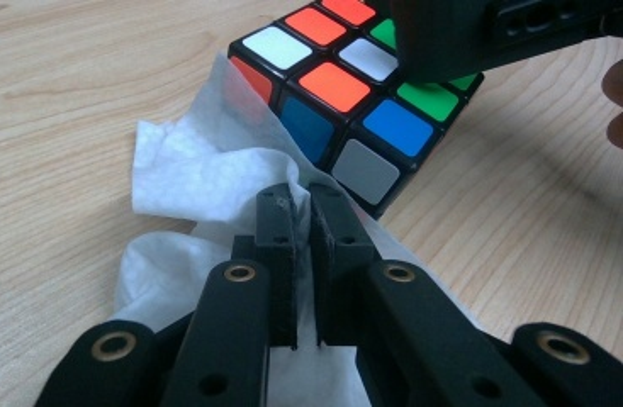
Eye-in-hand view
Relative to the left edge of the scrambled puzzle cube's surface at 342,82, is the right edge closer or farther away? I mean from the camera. farther away
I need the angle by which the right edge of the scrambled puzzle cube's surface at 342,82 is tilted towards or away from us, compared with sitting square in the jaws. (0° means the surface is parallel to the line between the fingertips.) away by 4°
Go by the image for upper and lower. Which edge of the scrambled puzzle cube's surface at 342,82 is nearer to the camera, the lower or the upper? lower
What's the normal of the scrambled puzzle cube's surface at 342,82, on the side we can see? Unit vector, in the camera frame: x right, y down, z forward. x=0.19, y=-0.49, z=-0.85
